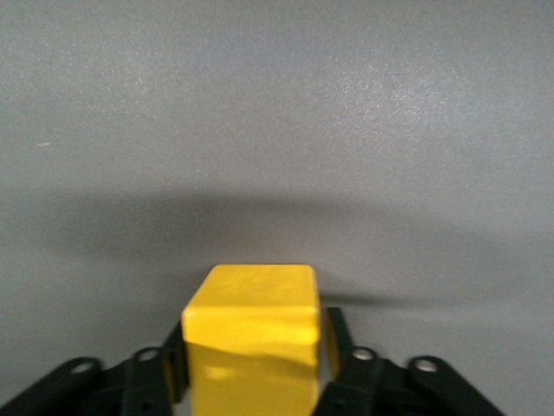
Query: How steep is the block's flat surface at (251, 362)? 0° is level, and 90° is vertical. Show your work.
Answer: Normal (right, down, forward): [-0.04, 0.14, -0.99]
Up: [-0.04, 0.14, -0.99]
Result: 0°.
